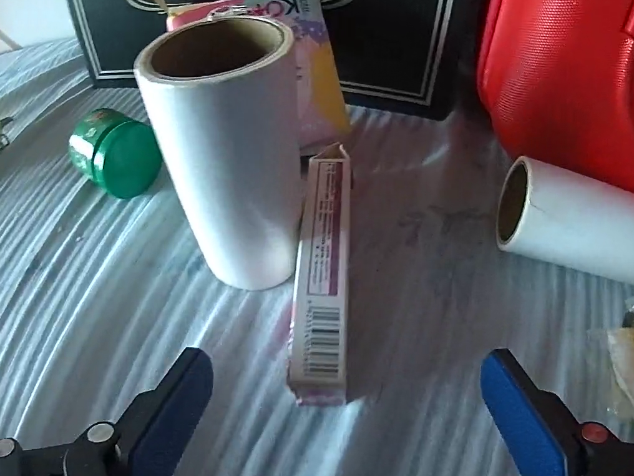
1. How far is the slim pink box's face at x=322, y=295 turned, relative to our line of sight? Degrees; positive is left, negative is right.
1
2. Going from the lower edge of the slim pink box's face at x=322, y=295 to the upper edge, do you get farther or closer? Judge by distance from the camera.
farther
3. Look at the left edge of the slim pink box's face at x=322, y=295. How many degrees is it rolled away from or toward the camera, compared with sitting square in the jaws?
2 degrees toward
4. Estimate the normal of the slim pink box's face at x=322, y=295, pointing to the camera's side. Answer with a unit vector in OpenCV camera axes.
(-0.02, -0.57, -0.82)
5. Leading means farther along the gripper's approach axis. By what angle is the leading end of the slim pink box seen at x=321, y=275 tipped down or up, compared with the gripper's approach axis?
41 degrees up
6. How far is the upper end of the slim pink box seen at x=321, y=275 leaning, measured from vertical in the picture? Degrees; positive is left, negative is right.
-3
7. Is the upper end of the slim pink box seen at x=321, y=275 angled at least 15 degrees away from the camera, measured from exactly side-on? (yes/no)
yes
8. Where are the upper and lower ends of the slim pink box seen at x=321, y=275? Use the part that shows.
x=330, y=146 and x=315, y=405
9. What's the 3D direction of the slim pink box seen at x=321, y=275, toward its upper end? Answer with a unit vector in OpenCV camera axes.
(0.06, -0.82, 0.57)
